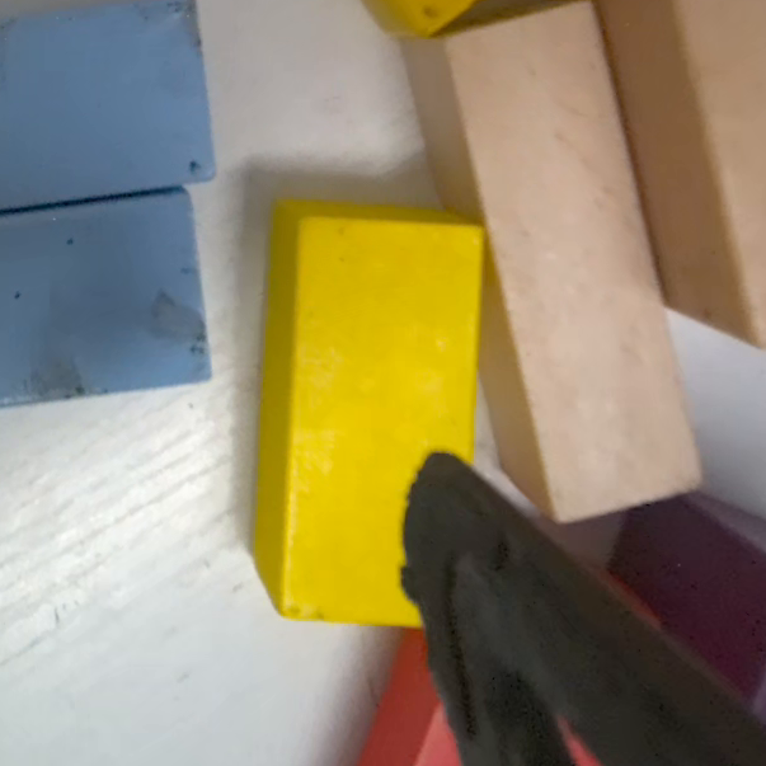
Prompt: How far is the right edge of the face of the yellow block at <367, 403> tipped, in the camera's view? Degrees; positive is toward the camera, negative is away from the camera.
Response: -22

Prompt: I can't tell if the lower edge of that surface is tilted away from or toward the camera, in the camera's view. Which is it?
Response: away from the camera

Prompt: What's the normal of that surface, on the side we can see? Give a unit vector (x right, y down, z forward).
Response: [0.36, 0.35, -0.87]

